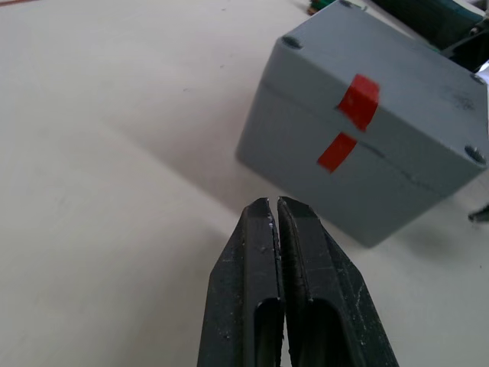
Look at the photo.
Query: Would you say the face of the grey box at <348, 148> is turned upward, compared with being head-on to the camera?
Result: no
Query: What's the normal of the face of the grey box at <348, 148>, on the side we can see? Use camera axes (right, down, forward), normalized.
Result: x=-0.45, y=0.59, z=-0.67
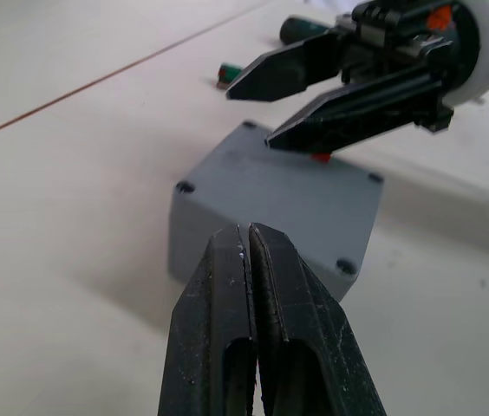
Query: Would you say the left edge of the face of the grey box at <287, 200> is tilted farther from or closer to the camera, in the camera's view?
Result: closer
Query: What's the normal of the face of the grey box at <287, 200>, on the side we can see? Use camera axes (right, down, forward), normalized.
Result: x=0.20, y=-0.65, z=-0.73
